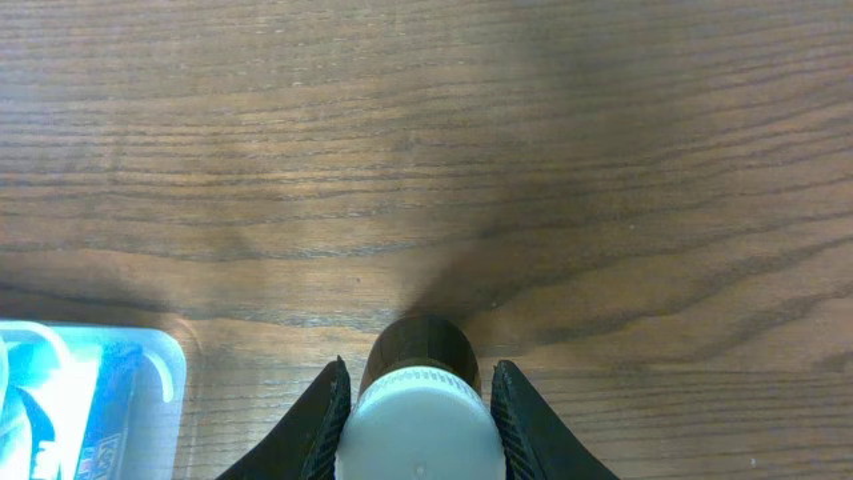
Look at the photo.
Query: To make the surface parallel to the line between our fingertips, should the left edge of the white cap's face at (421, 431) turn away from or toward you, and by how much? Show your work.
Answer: Normal (right, down, forward): [0.08, -0.05, -1.00]
Line between the fingertips: [1.00, 0.01, 0.00]
Result: turn it 4° away from me
